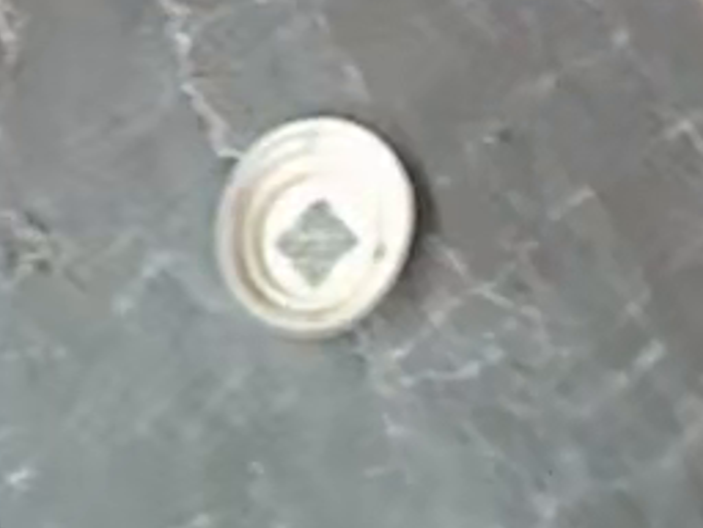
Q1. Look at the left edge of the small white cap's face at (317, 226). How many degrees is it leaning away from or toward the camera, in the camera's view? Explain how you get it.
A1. Normal (right, down, forward): [-0.01, -0.26, -0.97]
Result: 2° away from the camera

